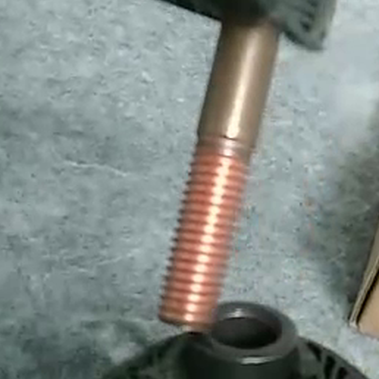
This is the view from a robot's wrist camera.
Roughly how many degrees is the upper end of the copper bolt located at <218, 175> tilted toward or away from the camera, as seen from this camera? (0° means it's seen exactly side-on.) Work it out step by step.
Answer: Ends: upper <254, 18>; lower <184, 327>
Axis, lower to upper (right, down, forward): (0.22, -0.97, 0.07)
Result: away by 6 deg
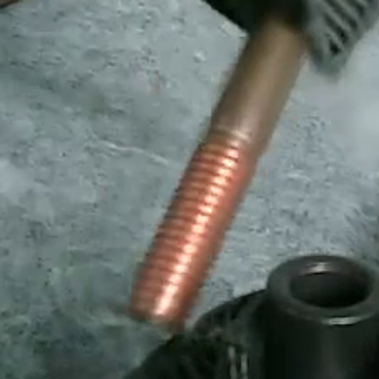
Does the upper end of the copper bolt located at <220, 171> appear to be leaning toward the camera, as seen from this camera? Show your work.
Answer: Ends: upper <289, 26>; lower <148, 321>
Axis, lower to upper (right, down, forward): (0.42, -0.88, 0.23)
Result: no
